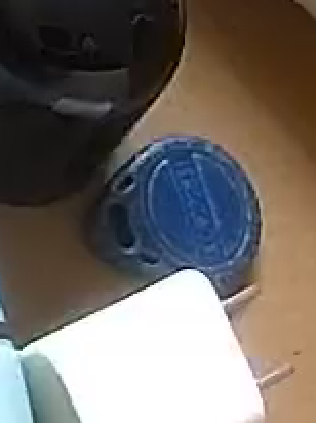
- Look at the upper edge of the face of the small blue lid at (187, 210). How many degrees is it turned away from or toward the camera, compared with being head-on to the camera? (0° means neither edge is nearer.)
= away from the camera by 21°
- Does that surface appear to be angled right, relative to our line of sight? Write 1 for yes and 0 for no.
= 1
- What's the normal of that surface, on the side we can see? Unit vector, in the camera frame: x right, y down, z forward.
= (0.37, -0.33, -0.87)
